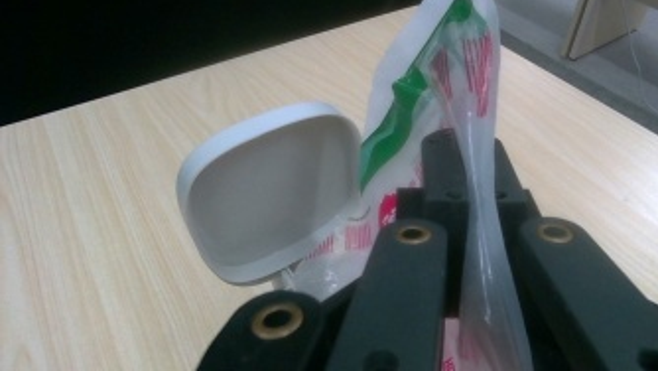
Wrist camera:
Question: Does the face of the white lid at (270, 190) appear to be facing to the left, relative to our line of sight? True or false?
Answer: False.

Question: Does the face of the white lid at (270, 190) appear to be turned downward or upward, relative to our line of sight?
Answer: Down.

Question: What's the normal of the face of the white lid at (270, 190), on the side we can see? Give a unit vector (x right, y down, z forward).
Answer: [0.53, 0.60, -0.59]

